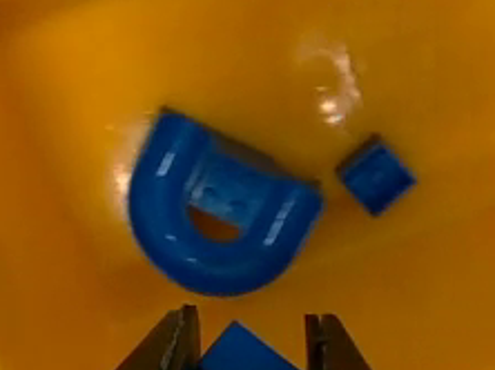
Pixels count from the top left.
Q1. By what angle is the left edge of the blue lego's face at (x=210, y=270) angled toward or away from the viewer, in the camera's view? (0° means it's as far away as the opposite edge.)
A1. away from the viewer by 11°

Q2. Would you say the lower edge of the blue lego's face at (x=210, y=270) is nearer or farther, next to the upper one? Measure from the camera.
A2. farther

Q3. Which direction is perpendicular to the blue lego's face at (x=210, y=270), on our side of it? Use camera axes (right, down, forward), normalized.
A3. (-0.15, 0.21, -0.97)

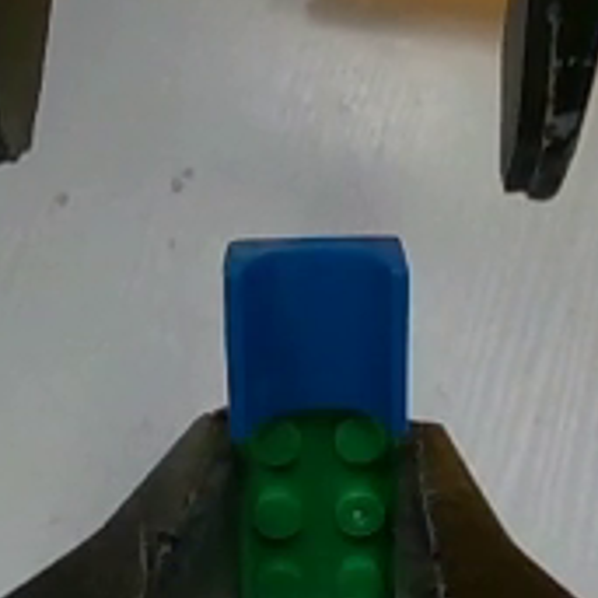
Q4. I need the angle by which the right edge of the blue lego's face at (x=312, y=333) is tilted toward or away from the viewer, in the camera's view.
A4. away from the viewer by 4°

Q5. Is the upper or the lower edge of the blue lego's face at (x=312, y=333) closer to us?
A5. the upper edge

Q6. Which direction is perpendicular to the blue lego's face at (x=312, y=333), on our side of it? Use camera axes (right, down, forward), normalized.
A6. (0.06, 0.33, -0.94)

